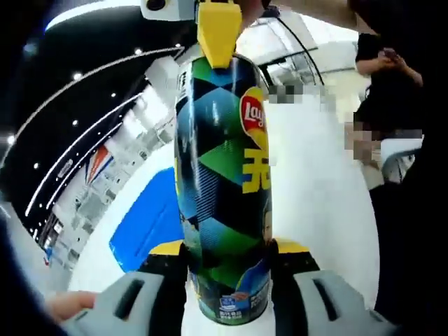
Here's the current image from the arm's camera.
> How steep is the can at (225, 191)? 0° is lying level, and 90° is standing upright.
47°.
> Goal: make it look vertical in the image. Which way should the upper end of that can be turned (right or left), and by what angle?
Turn it 4° right.
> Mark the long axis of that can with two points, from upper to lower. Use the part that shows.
(216, 55) and (237, 324)
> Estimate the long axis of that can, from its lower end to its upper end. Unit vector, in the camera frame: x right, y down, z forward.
x=-0.07, y=-1.00, z=0.03
